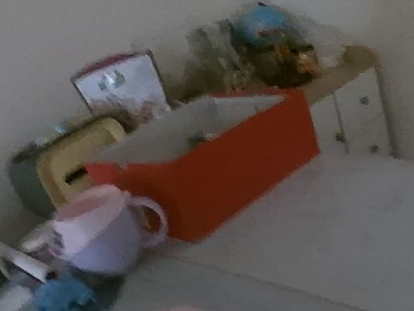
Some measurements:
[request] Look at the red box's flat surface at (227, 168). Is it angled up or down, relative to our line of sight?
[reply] Down.
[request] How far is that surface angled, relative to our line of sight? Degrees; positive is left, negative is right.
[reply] -44
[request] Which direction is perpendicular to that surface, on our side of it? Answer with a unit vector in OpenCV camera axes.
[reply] [0.66, 0.09, -0.74]
